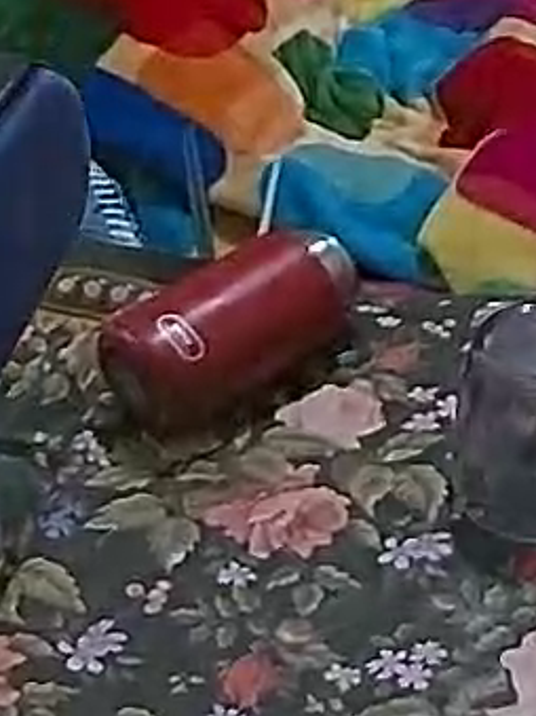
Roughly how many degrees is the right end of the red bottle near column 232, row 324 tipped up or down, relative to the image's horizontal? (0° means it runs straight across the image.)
32° up.
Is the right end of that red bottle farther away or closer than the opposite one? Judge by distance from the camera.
Farther away.
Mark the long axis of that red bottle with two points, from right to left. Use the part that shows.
column 347, row 252 and column 117, row 393
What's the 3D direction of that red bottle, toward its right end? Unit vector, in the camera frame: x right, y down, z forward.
[0.72, -0.50, 0.47]
